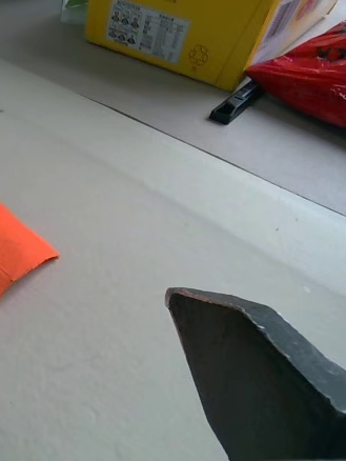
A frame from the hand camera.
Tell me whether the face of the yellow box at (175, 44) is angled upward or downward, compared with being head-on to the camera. down
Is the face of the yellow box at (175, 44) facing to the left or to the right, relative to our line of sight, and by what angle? 24 degrees left
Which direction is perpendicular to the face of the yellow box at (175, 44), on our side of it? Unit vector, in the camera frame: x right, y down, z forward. x=-0.42, y=0.47, z=-0.77
